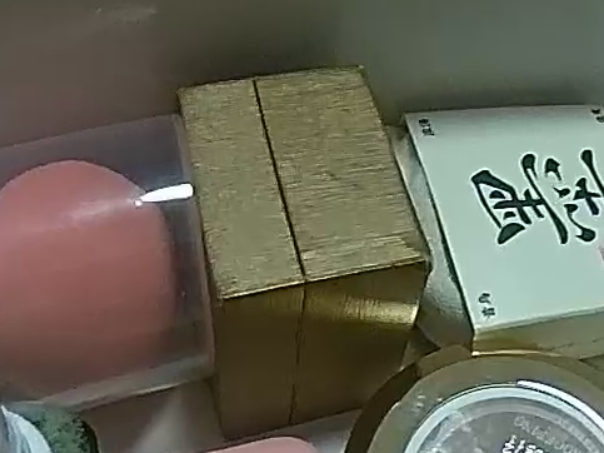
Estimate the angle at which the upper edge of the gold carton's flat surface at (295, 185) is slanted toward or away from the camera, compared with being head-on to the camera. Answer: away by 39 degrees
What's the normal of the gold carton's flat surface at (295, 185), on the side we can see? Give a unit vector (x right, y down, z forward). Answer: [0.05, -0.59, -0.80]
